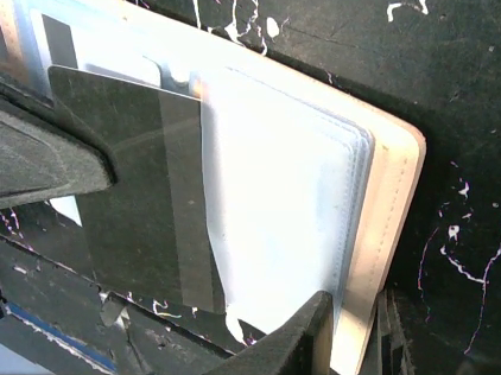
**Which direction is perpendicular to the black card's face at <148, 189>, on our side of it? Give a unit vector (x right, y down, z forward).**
(-0.36, 0.51, -0.78)

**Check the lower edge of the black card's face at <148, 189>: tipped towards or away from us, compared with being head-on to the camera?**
away

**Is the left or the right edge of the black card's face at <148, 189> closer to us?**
right

